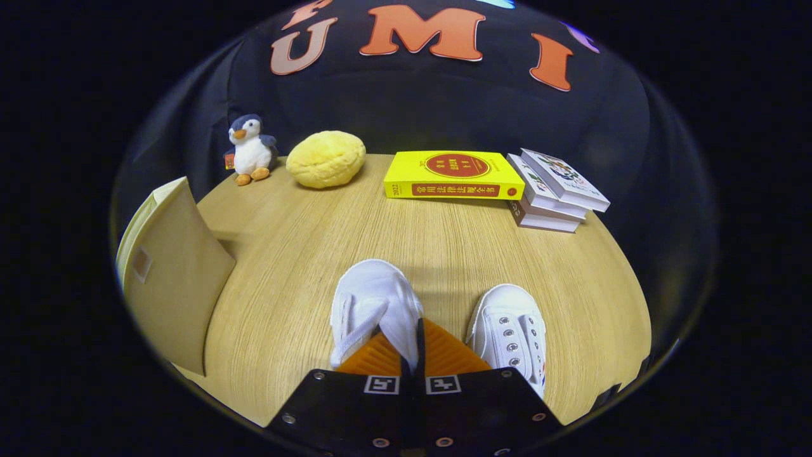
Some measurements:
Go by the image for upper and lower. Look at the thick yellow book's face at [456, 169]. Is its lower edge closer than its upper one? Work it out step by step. Normal (right, down, forward): (-0.09, -0.71, -0.70)
Result: yes
